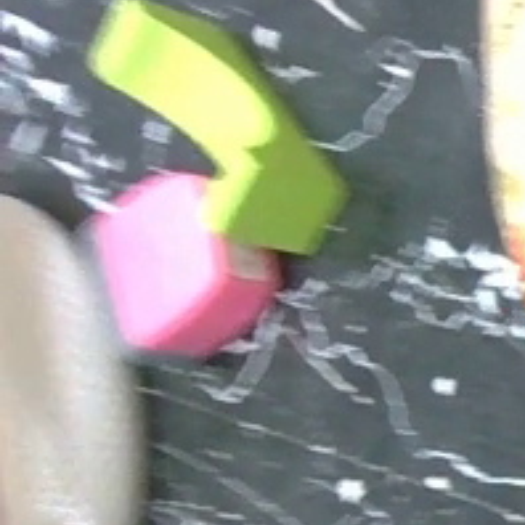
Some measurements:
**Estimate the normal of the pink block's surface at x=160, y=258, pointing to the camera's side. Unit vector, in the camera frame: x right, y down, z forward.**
x=-0.79, y=-0.11, z=-0.60

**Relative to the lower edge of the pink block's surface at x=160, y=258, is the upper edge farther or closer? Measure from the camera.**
Farther.

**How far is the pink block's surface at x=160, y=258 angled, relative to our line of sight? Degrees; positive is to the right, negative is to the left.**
-56

